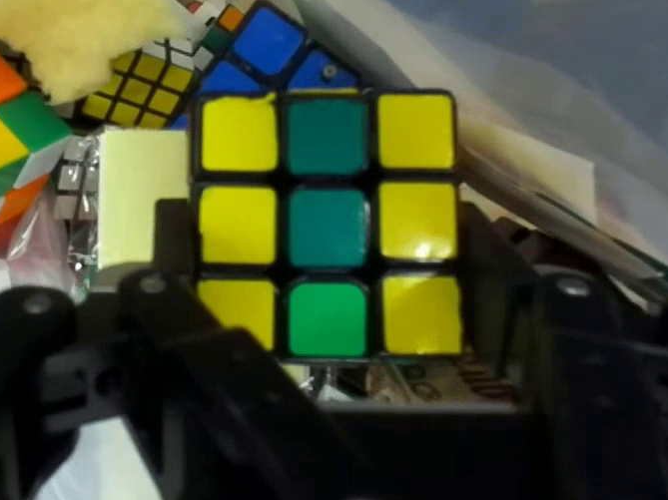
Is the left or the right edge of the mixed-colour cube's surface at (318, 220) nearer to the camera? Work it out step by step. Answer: Normal (right, down, forward): x=0.17, y=0.00, z=-0.99
Result: Left.
